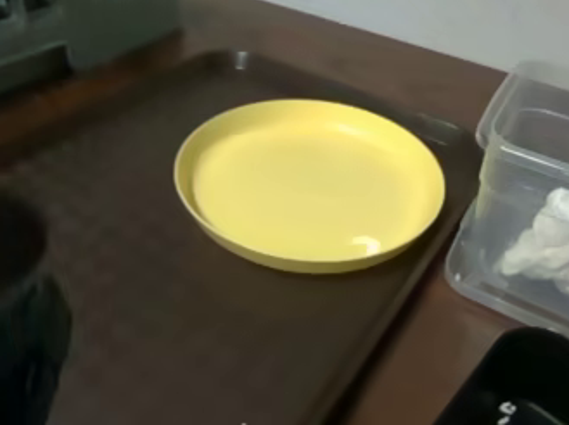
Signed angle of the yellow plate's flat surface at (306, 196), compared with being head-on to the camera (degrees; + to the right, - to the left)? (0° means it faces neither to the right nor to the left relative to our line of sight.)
5
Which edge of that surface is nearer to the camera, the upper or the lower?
Lower.
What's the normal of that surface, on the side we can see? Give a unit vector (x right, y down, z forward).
(0.03, -0.74, -0.67)
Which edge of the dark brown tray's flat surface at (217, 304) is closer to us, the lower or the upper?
Lower.
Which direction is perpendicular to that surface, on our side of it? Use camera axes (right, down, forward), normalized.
(0.02, -0.75, -0.66)
